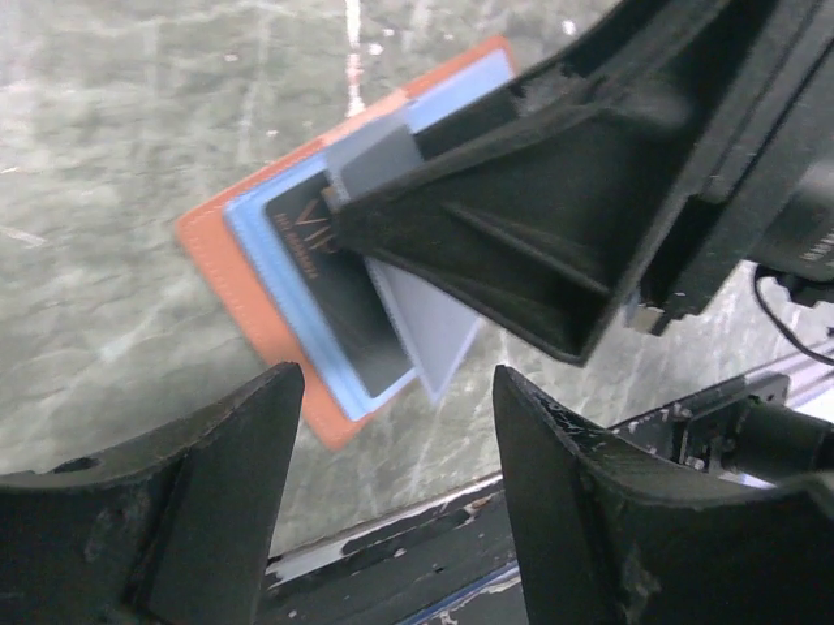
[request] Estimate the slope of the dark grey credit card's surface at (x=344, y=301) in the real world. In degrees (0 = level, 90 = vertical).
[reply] 5°
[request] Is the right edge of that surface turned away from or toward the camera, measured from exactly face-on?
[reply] Away from the camera
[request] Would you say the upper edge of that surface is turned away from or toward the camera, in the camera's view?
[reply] Toward the camera
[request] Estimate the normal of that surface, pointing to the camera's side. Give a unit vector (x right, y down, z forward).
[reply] x=0.52, y=0.22, z=-0.83
